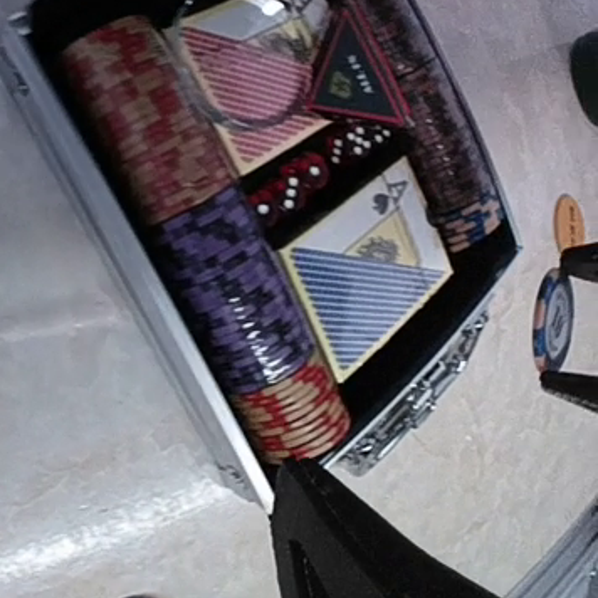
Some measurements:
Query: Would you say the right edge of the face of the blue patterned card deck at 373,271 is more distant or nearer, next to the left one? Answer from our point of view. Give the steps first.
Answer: Normal (right, down, forward): (0.61, 0.01, -0.79)
Result: more distant
